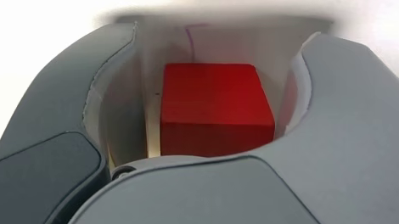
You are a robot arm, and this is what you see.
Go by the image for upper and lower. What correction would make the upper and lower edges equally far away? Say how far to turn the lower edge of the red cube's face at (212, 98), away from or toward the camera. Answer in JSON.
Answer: {"turn": "away", "degrees": 56}
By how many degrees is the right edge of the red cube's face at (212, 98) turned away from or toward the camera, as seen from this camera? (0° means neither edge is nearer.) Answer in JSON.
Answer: {"direction": "away", "degrees": 6}
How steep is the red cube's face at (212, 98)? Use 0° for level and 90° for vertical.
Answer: 87°.
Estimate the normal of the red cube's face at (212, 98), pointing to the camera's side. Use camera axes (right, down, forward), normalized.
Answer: x=0.05, y=-0.81, z=-0.58
